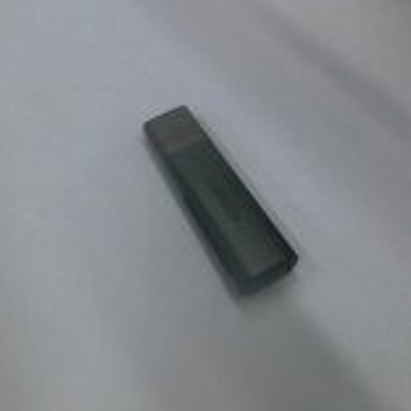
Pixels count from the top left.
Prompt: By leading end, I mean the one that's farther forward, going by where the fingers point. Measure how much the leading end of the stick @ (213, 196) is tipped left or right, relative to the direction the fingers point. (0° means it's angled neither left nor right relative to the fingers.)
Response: 29° left

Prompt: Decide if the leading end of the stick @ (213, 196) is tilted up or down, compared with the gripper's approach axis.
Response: up

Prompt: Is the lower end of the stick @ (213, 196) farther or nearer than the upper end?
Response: nearer

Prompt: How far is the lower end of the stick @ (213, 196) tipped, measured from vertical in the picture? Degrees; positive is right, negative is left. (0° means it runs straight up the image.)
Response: 34

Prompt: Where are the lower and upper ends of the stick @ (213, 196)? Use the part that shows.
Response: (272, 283) and (158, 114)

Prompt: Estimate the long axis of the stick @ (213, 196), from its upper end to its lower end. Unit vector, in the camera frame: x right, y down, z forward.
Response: (0.49, 0.75, -0.45)

